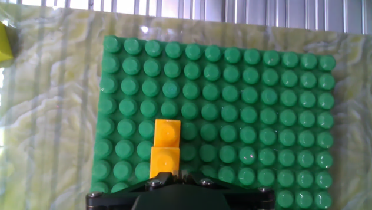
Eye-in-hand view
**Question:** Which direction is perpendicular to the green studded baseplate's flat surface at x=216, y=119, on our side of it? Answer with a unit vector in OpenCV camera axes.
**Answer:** x=0.11, y=-0.10, z=-0.99

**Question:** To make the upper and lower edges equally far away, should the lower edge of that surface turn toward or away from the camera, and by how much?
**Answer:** Turn it 3 degrees away from the camera.

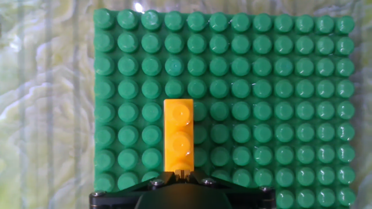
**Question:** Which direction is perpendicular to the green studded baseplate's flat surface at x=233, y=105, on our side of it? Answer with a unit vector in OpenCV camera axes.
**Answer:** x=0.10, y=0.01, z=-0.99

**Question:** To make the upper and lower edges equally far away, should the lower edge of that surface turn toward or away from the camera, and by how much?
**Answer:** Turn it 1 degree toward the camera.

